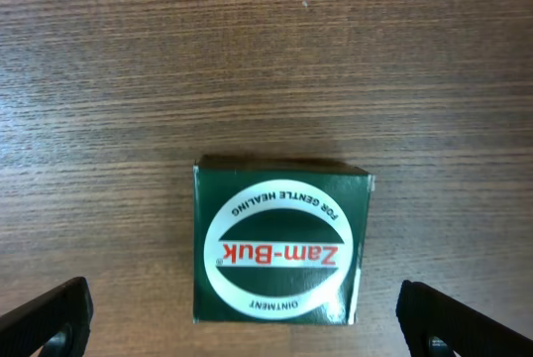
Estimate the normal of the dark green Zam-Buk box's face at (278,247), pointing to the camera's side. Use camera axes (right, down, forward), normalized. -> (0.12, 0.17, -0.98)
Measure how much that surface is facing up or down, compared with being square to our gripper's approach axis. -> up by 15 deg
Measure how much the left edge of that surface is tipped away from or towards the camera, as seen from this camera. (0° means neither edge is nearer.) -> towards by 9 deg
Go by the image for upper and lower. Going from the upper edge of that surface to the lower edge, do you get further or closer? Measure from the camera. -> further
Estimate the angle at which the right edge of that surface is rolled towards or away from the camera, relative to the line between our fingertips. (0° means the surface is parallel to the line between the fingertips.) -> away by 5 deg
